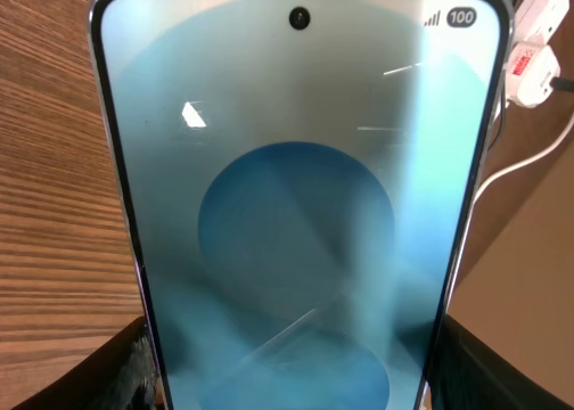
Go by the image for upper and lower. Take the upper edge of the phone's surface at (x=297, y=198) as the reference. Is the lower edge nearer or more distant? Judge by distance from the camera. More distant
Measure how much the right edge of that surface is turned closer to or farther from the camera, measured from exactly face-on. 1° farther
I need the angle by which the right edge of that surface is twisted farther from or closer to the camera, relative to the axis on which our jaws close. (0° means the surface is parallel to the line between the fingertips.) 1° farther
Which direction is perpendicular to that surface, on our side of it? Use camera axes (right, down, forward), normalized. [-0.01, 0.38, -0.93]
